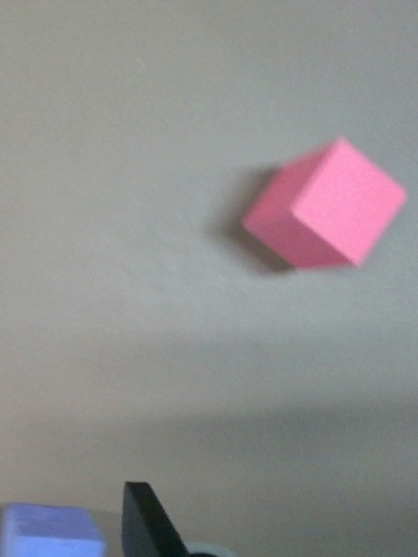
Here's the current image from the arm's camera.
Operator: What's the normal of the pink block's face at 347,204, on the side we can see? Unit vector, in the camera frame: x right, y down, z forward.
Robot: (0.42, -0.03, -0.91)
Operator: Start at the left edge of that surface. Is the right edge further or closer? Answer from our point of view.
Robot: Further
